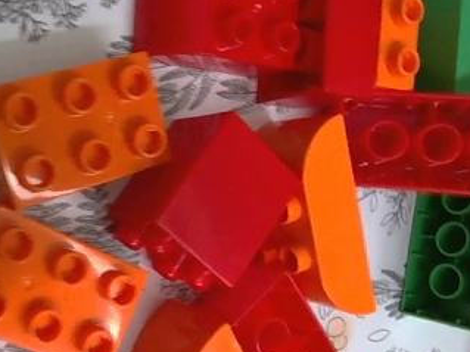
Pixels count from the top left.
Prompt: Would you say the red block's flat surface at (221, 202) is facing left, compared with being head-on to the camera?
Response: no

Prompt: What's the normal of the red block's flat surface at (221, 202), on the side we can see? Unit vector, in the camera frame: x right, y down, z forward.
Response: x=0.57, y=0.01, z=-0.82

